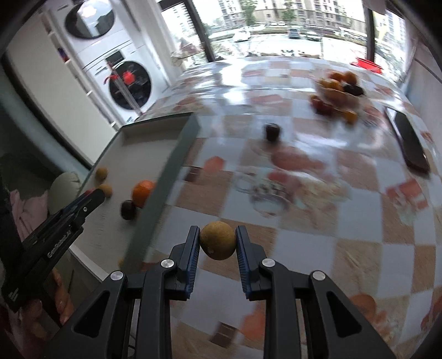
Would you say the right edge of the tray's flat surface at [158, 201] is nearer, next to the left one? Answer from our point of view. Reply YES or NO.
NO

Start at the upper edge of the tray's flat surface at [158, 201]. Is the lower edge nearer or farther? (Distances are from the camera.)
farther

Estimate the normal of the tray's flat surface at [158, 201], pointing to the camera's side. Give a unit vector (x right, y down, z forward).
[0.95, 0.11, -0.30]

